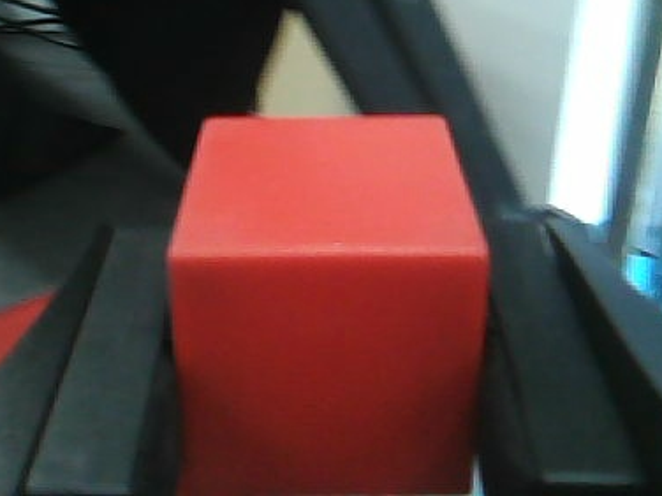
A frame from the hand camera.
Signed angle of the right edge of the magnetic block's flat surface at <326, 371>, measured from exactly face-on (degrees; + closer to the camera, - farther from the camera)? -5
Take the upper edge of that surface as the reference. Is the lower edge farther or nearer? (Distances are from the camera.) farther
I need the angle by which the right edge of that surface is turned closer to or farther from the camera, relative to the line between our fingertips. 3 deg farther from the camera
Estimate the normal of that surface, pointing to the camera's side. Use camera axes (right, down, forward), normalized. (0.07, 0.49, -0.87)
